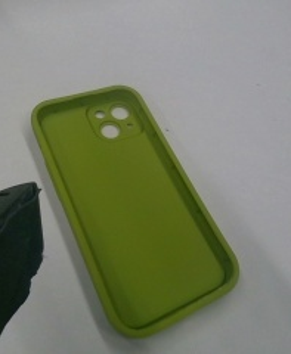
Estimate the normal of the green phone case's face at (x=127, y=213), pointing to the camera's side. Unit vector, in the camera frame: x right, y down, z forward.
x=0.16, y=-0.49, z=-0.86

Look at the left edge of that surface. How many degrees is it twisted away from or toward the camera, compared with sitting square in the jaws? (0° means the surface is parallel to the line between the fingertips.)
toward by 9 degrees

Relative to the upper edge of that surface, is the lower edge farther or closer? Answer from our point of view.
closer

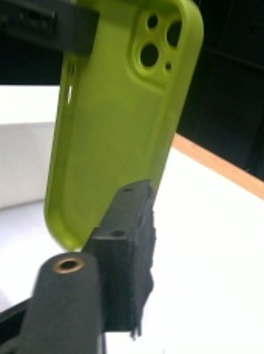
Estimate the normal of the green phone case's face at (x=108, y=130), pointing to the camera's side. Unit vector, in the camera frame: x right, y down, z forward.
x=-0.72, y=0.11, z=-0.69

